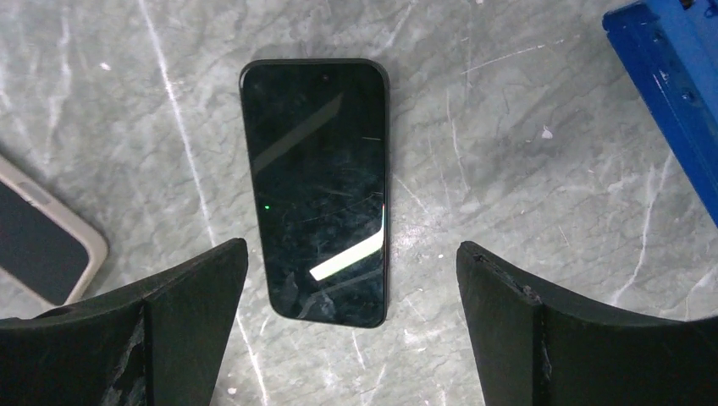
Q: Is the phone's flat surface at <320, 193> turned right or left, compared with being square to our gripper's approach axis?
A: Left.
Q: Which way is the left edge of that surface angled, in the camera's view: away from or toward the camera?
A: Away.
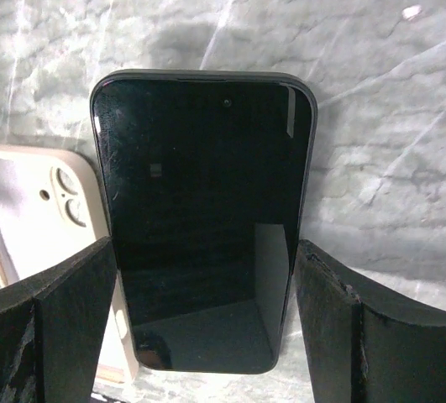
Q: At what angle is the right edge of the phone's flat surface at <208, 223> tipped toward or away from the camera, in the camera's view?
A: 7° toward.
